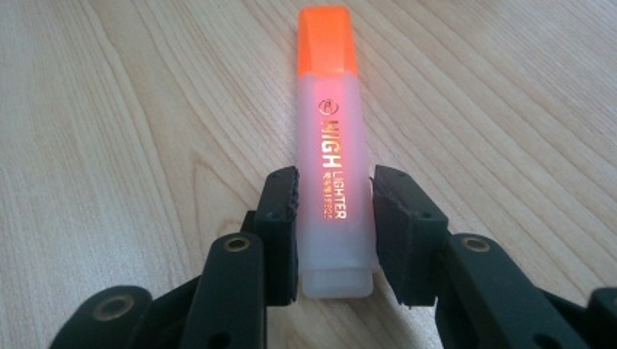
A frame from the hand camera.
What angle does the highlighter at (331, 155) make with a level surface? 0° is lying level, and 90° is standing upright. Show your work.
Ends: upper (323, 6); lower (338, 297)
Axis, lower to upper (right, down, forward): [-0.02, -0.93, 0.37]
Up: [-0.03, -0.42, -0.91]
Result: 3°

